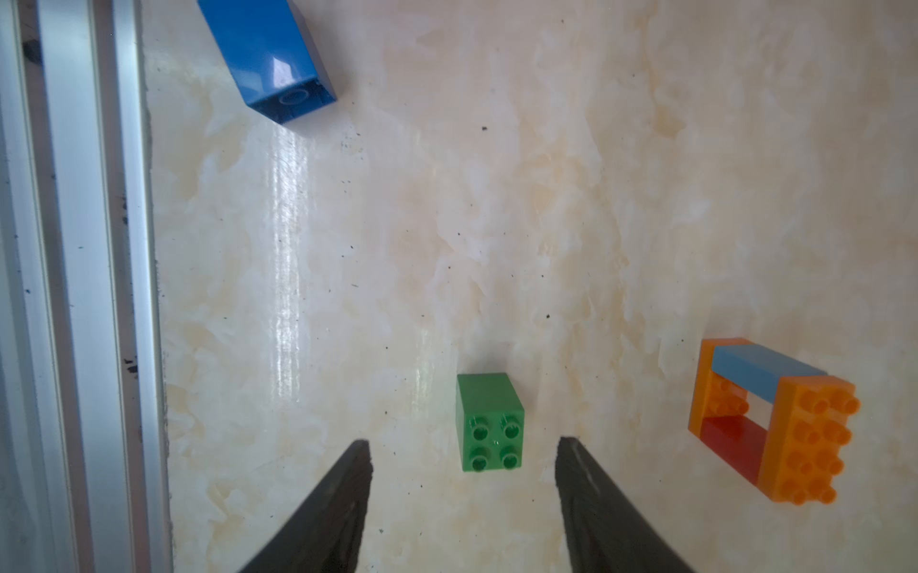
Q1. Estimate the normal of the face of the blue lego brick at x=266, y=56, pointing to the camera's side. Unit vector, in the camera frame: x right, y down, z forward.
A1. x=0.12, y=0.23, z=-0.96

